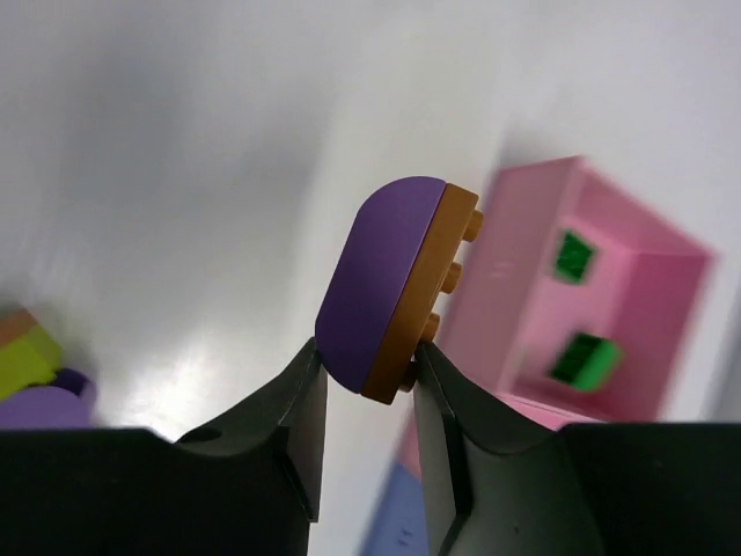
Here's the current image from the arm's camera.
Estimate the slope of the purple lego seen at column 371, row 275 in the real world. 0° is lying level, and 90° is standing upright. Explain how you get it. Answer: Ends: upper column 414, row 169; lower column 328, row 381
Axis, lower to upper (right, down, forward): [0.37, -0.93, -0.06]
Up: [0.41, 0.11, -0.90]
Result: 6°
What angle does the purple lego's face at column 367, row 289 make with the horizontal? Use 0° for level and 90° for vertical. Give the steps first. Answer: Normal (right, down, forward): [-0.07, 0.03, -1.00]
Up: [0.41, 0.11, -0.90]
Result: 29°
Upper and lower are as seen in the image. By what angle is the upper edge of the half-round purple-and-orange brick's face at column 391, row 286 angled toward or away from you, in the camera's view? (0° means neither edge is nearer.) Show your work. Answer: Normal (right, down, forward): [-0.05, 0.04, -1.00]
Result: 3° toward
